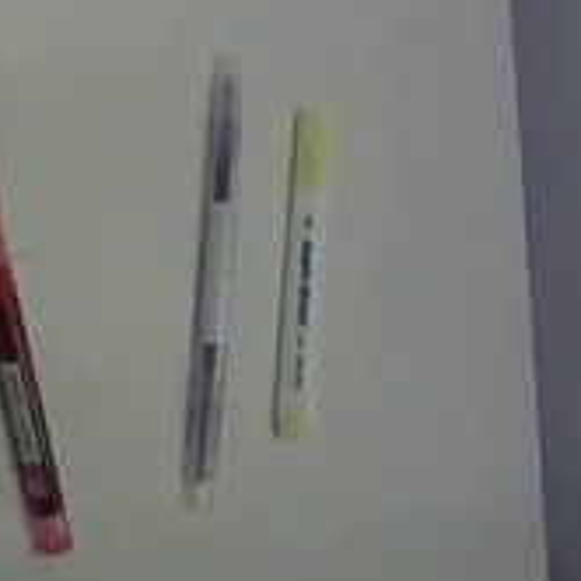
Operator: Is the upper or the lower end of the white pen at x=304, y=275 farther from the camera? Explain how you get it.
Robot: Ends: upper x=315, y=109; lower x=292, y=439
Axis, lower to upper (right, down, forward): [0.07, -0.96, 0.27]
Result: Upper
